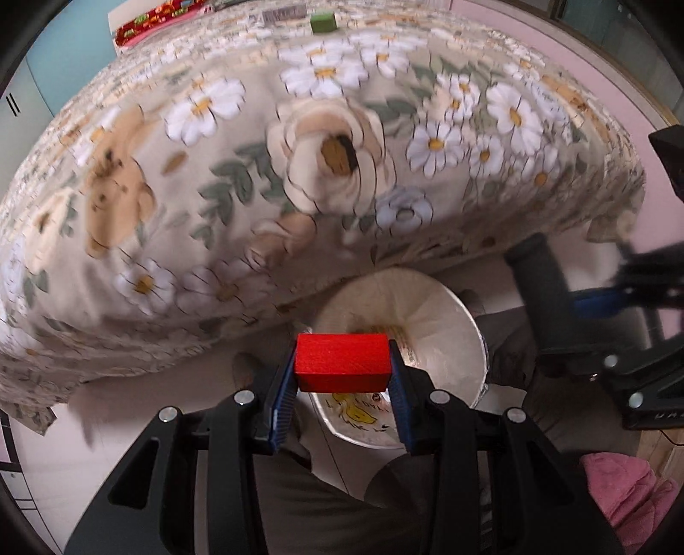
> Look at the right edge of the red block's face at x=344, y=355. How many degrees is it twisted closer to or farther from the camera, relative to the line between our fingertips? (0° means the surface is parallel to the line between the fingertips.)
0°.
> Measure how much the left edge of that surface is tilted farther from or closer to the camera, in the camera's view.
0°.
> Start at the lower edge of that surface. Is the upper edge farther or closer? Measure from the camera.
Farther.
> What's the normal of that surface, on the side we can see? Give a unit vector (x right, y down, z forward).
[0.00, -0.70, -0.71]
